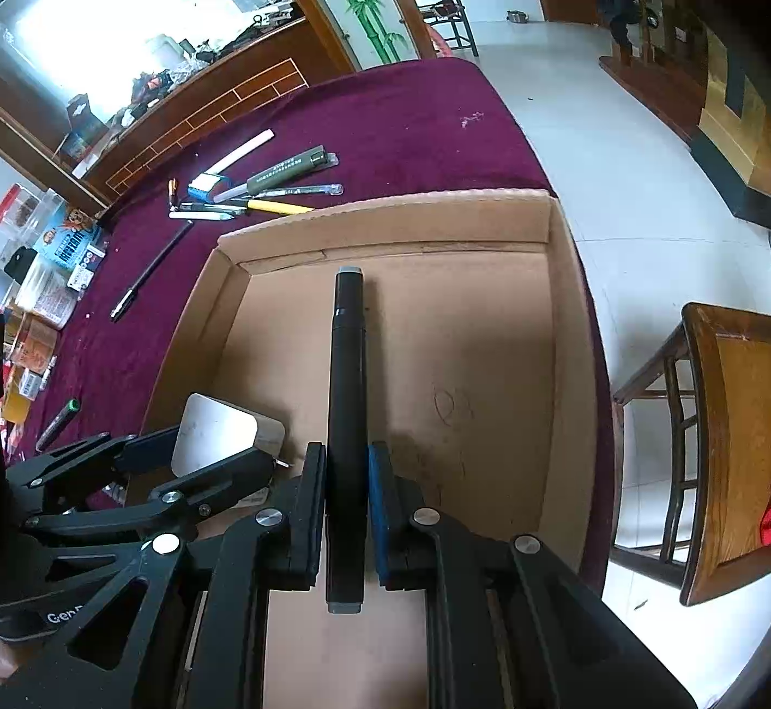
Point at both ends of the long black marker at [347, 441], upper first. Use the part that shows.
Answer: [348, 267] and [345, 613]
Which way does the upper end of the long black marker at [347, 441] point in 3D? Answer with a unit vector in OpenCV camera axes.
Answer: (-0.04, -0.89, 0.45)
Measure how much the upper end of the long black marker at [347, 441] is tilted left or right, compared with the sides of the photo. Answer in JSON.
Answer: {"direction": "none", "degrees": 0}
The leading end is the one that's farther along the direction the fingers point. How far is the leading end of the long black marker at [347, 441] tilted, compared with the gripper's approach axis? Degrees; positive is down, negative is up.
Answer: -51
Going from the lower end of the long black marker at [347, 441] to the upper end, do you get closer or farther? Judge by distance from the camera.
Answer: farther
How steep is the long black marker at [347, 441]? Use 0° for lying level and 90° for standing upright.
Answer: 1 degree
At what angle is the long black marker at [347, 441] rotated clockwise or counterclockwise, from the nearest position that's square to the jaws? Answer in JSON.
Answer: {"direction": "clockwise", "degrees": 1}
